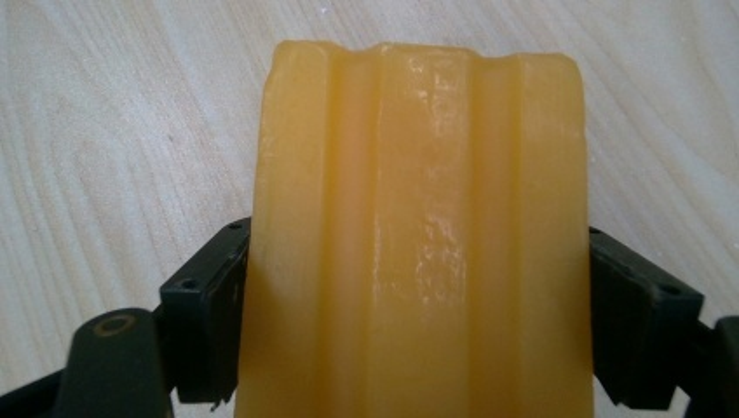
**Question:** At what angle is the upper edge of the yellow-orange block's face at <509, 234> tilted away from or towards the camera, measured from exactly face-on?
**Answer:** 3° away from the camera

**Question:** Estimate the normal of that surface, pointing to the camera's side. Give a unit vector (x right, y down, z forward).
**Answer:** x=-0.01, y=-0.12, z=-0.99

